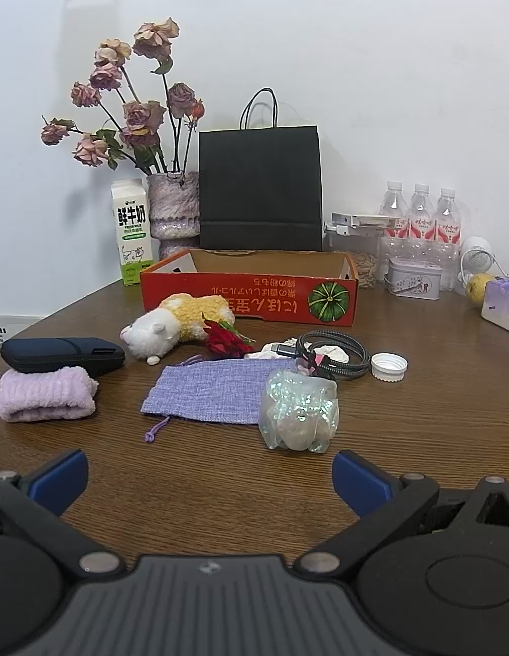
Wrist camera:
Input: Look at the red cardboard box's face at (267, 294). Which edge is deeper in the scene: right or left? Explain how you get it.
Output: Normal (right, down, forward): [-0.17, 0.38, -0.91]
Result: left
